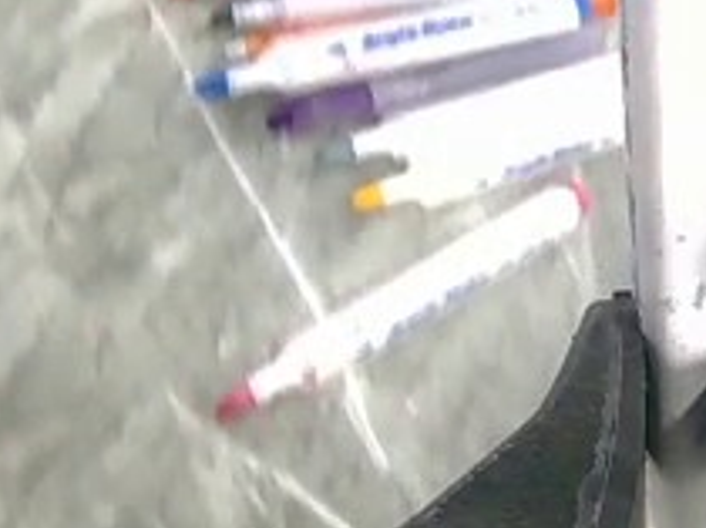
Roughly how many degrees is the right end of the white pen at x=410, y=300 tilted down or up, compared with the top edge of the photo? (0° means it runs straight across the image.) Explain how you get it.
Ends: right x=588, y=193; left x=217, y=416
Result: up by 31°
